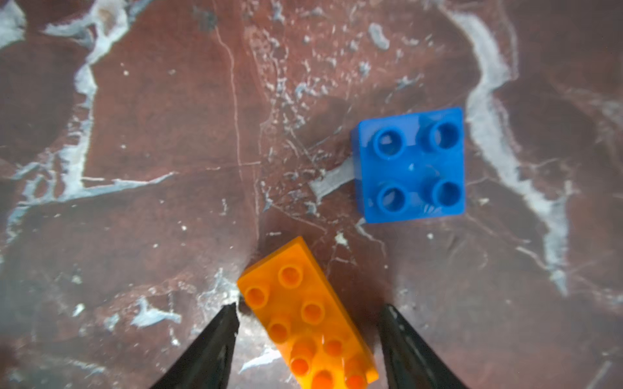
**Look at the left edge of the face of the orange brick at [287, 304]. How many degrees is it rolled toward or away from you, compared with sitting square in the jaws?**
2 degrees away.

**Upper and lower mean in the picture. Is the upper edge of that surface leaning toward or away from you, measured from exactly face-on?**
Toward.

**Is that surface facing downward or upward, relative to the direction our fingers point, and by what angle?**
22 degrees up.

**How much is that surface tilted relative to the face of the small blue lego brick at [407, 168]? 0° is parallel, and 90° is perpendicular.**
3 degrees.

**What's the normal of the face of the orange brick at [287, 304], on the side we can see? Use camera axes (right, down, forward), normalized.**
(-0.02, 0.08, -1.00)

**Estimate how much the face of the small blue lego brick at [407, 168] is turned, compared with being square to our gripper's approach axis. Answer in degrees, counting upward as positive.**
19

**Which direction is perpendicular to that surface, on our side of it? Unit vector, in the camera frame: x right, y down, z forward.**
(-0.02, 0.14, -0.99)

